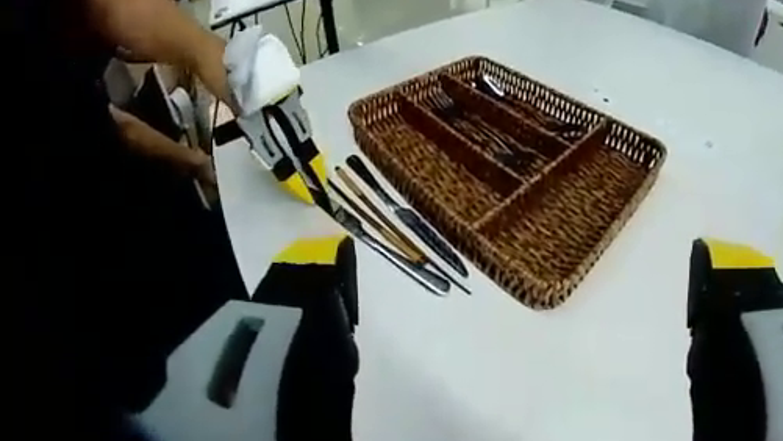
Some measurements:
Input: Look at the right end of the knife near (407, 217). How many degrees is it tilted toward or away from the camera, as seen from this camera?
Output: Toward the camera by 35 degrees.
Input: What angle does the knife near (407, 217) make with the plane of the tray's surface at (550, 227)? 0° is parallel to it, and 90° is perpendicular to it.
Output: 0 degrees.
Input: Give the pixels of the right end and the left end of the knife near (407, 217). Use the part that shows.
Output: (470, 271) and (348, 157)
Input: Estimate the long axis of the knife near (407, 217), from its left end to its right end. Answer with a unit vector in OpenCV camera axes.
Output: [0.58, 0.58, -0.57]
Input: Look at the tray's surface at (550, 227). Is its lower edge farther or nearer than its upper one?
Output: Nearer.
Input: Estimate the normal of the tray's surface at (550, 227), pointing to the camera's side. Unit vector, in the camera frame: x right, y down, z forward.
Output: [-0.19, -0.58, -0.79]
